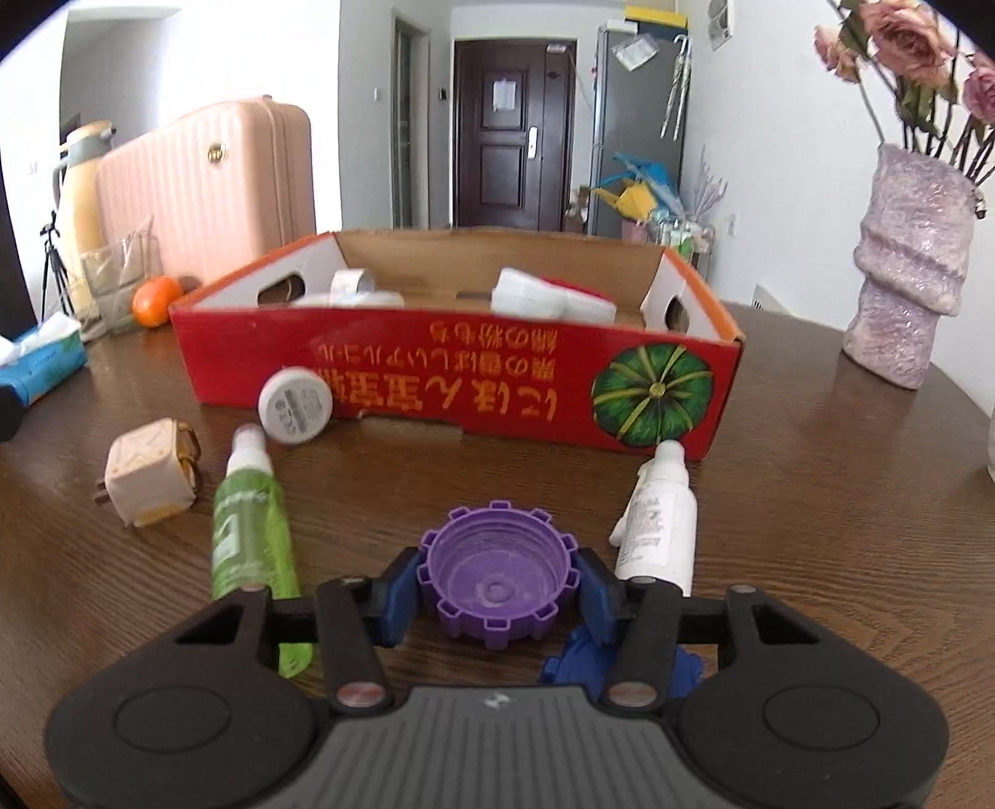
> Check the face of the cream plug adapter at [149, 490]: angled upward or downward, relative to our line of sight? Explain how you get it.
Normal (right, down, forward): (0.53, 0.42, -0.74)
Result: down
